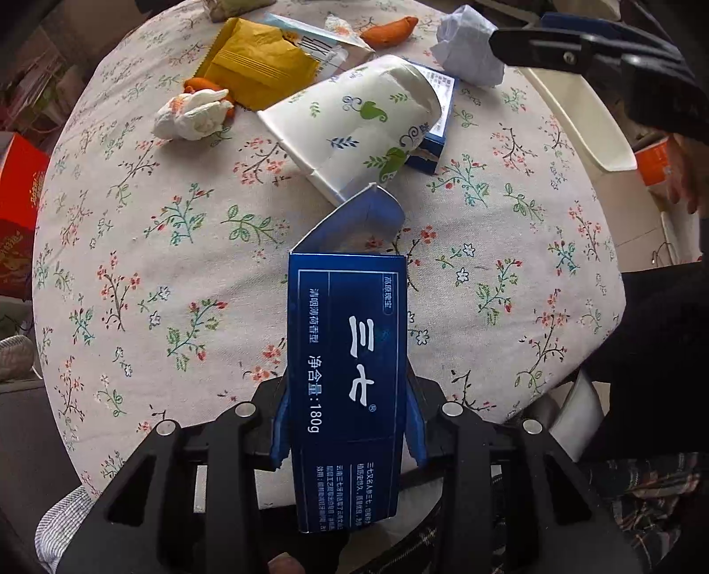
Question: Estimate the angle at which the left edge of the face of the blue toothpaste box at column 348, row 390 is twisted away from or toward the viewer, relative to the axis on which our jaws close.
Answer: toward by 9°

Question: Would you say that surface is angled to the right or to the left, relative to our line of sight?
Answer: right

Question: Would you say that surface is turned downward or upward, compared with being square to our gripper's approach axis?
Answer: up

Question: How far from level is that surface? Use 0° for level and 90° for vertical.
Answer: 7°

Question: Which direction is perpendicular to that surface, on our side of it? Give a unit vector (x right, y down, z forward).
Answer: [0.19, -0.09, -0.98]

